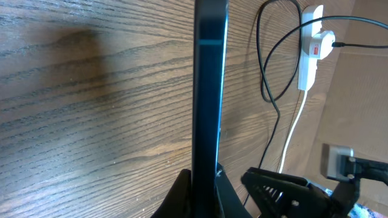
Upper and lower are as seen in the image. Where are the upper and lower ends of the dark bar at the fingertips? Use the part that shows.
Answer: (x=212, y=0) and (x=201, y=217)
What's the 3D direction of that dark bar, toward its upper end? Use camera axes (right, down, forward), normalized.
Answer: [0.03, -0.96, -0.30]
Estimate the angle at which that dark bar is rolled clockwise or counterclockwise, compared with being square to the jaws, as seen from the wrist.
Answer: CW by 1 deg
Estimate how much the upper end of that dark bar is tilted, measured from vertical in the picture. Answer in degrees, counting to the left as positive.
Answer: -3
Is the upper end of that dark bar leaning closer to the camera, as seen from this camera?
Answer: yes
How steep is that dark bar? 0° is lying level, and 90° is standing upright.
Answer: 2 deg
